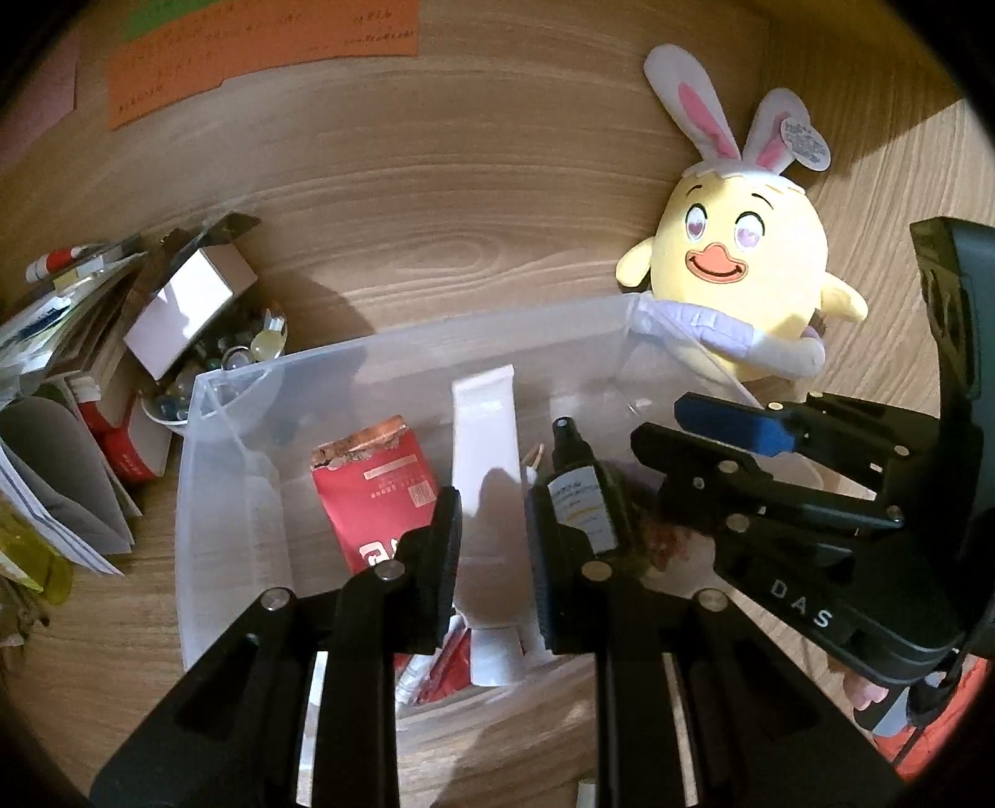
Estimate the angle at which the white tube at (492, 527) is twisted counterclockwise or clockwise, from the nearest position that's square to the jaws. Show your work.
Ends: upper (485, 366); lower (500, 685)
Axis, lower to upper (right, down, forward): x=-0.05, y=-0.88, z=0.48
Fingers: x=-0.01, y=-0.27, z=0.96
Result: CCW by 4 degrees.

